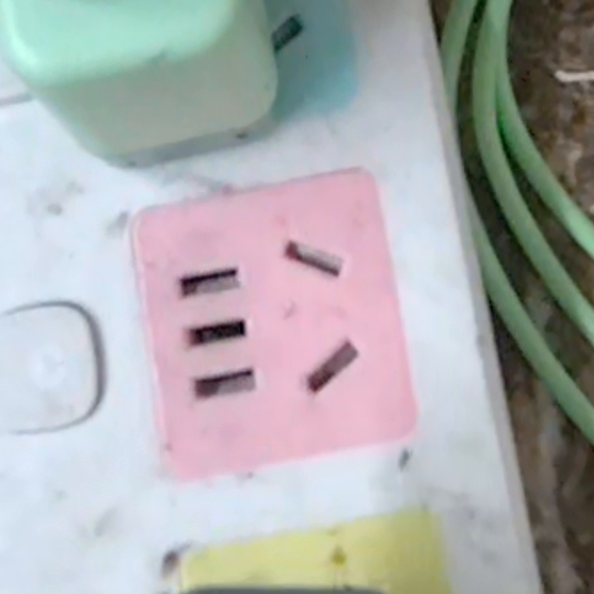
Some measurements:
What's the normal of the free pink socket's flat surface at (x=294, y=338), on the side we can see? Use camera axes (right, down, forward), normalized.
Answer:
(-0.02, -0.06, -1.00)
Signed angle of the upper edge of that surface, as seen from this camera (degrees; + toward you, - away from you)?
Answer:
-2
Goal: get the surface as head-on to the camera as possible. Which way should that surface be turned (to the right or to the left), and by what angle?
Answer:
turn it to the right by 1 degree
